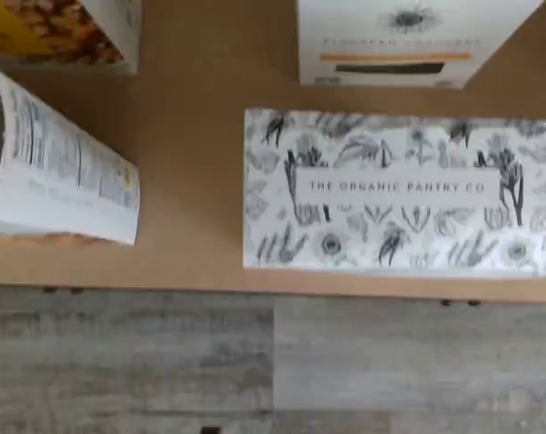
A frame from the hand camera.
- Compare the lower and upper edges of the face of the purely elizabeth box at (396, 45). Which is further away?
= Lower.
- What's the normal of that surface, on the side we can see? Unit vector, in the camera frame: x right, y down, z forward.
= x=0.01, y=1.00, z=-0.05
